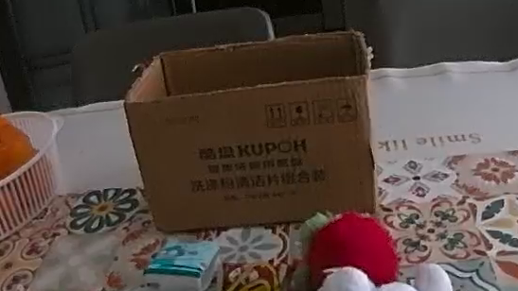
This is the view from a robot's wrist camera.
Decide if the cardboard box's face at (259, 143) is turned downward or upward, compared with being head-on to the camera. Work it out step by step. Normal (right, down, forward): x=-0.10, y=0.48, z=-0.87
Result: down
